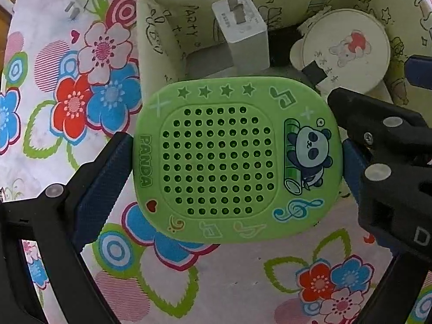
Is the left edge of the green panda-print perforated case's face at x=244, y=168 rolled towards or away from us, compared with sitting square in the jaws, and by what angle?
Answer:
away from us by 2 degrees
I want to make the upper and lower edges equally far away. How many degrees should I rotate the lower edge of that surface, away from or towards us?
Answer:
turn it towards us by 2 degrees
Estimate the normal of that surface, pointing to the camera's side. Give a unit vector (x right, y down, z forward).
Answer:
(-0.08, 0.00, -1.00)
